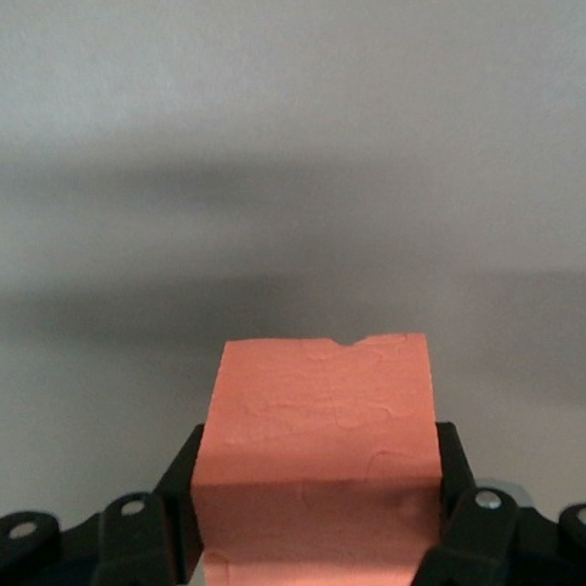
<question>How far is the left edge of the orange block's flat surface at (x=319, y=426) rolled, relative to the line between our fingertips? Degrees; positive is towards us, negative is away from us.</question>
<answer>-2</answer>
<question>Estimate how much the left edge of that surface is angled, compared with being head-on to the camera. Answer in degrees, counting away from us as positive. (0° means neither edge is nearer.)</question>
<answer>6</answer>
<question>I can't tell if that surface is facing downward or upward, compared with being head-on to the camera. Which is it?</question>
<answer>upward</answer>
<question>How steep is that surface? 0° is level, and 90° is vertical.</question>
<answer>72 degrees</answer>
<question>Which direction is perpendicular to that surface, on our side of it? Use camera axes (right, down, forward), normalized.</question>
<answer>(-0.10, -0.82, -0.57)</answer>
